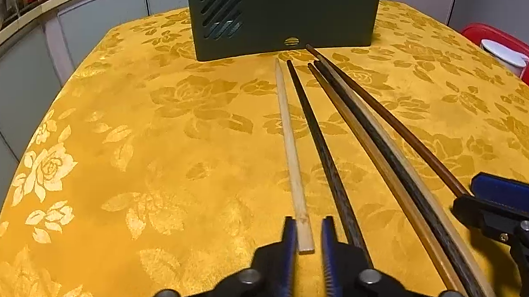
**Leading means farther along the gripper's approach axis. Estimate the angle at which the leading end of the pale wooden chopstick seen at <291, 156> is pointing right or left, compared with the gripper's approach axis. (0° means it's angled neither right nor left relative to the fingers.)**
left by 10 degrees

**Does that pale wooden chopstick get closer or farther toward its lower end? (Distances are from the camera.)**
closer

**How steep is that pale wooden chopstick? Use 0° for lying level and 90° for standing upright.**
1 degree

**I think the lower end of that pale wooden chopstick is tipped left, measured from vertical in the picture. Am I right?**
nope

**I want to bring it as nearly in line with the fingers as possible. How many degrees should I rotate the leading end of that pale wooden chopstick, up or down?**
turn it down by 31 degrees

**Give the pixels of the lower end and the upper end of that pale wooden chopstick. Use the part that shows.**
<308, 253> and <276, 59>

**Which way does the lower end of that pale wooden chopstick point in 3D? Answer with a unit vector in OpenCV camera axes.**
x=0.04, y=0.69, z=-0.72

